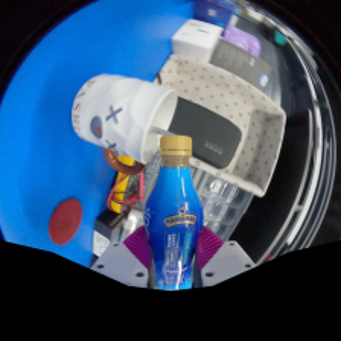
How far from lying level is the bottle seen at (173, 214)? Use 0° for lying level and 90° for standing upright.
23°
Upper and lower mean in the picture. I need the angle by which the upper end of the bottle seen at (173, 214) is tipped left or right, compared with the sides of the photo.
1° right
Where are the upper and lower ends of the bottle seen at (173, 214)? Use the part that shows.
(173, 135) and (171, 290)
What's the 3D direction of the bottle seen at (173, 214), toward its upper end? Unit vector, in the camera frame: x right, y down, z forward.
x=0.01, y=-1.00, z=0.05
